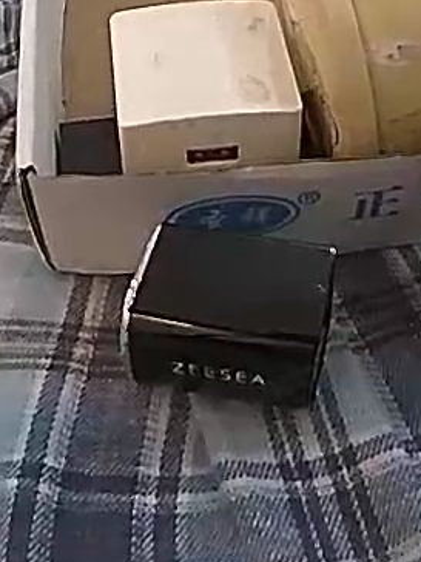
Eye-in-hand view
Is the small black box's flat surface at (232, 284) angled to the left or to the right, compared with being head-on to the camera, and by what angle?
left by 1 deg
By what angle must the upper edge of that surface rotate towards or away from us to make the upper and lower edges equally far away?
turn it towards us by 34 deg
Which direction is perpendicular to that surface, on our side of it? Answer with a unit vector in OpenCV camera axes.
[-0.03, -0.56, -0.83]
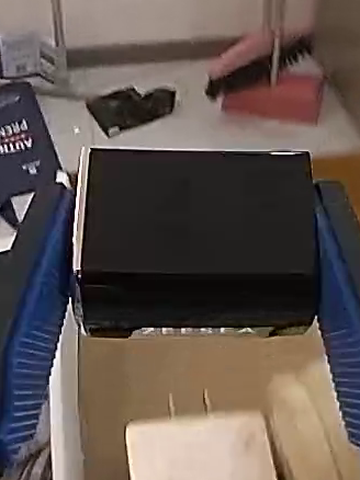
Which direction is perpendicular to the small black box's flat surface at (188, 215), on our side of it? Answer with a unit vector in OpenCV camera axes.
[0.06, -0.42, -0.91]
